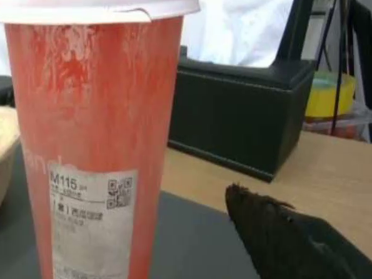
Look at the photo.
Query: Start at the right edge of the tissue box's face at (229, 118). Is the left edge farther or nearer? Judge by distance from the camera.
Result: Farther
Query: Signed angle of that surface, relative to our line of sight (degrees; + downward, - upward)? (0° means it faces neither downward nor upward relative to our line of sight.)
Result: 15
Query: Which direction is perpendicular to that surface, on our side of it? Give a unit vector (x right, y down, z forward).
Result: [-0.38, 0.28, -0.88]
